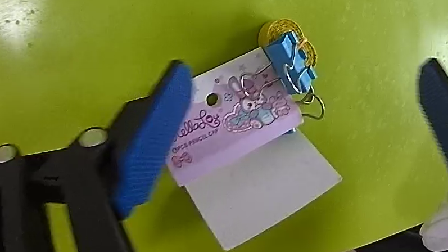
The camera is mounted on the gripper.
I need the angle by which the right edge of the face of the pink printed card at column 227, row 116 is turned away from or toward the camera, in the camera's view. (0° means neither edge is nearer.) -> Away from the camera by 3°.
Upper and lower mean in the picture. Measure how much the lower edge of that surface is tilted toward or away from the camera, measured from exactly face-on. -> Toward the camera by 9°.
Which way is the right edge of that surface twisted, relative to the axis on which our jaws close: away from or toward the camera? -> Away from the camera.
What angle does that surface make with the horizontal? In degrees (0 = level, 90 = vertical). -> 25°.
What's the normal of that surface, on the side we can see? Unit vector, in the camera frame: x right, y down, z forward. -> [0.03, -0.13, -0.99]
